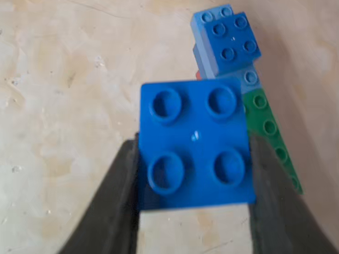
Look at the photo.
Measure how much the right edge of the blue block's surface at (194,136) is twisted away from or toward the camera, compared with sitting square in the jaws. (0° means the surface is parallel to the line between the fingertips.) 2° away from the camera
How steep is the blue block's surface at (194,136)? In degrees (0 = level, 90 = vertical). 9°
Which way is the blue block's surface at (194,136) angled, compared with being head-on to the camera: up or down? Up
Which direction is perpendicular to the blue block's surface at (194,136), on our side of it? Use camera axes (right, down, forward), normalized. x=-0.03, y=-0.19, z=-0.98
